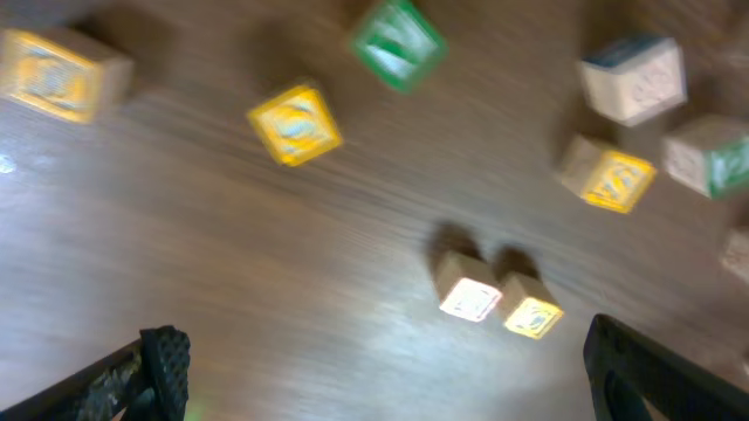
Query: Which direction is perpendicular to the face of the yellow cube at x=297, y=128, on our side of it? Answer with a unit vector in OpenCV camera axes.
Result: [0.21, 0.50, -0.84]
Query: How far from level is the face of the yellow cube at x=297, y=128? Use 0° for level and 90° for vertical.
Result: 6 degrees
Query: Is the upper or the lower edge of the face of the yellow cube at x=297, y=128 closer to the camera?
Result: The upper edge
